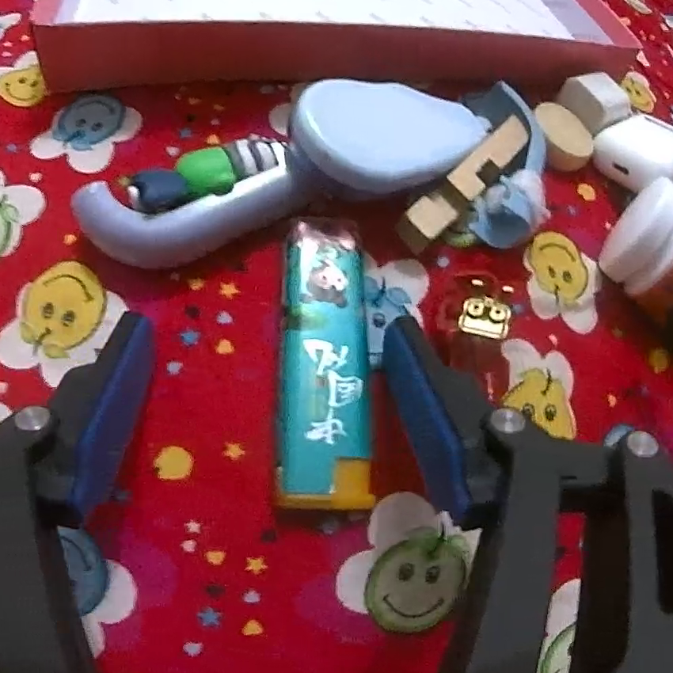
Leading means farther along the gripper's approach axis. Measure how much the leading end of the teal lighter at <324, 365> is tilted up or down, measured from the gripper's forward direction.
38° up
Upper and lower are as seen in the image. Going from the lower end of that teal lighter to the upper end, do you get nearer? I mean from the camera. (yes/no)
no
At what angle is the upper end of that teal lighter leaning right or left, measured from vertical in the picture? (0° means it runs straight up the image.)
1° left
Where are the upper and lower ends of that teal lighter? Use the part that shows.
<320, 218> and <325, 510>
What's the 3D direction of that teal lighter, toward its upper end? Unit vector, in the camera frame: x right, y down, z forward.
(-0.04, -0.94, 0.35)
